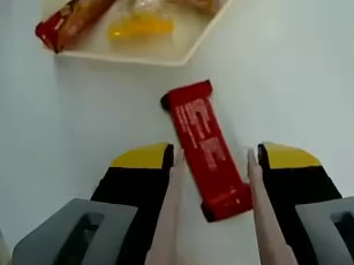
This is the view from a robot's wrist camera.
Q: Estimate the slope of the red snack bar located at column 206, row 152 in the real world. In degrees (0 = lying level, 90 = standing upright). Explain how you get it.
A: Ends: lower column 234, row 216; upper column 181, row 86
Axis, upper to lower (right, down, forward): [0.33, 0.94, -0.07]
Up: [-0.24, -0.01, -0.97]
Result: 1 degree
